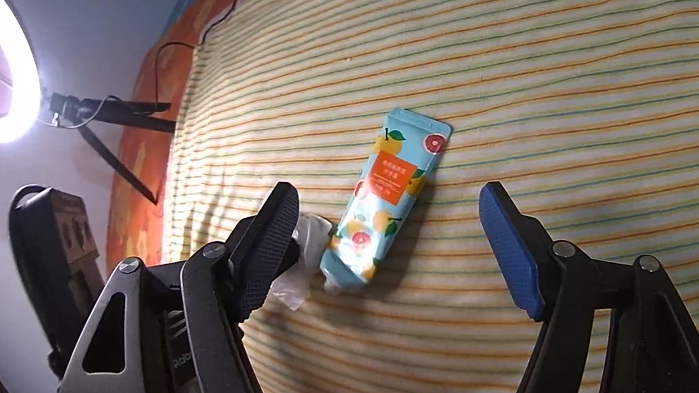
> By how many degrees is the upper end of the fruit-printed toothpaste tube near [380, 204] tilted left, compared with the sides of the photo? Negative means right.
-26
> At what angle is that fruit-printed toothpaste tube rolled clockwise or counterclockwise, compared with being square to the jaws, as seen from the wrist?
28 degrees clockwise
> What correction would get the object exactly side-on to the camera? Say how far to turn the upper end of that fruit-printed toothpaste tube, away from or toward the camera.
Turn it 6 degrees away from the camera
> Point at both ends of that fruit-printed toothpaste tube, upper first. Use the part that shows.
[424, 113] and [335, 293]
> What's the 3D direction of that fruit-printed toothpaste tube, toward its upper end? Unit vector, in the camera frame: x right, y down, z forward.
x=0.44, y=-0.89, z=-0.11
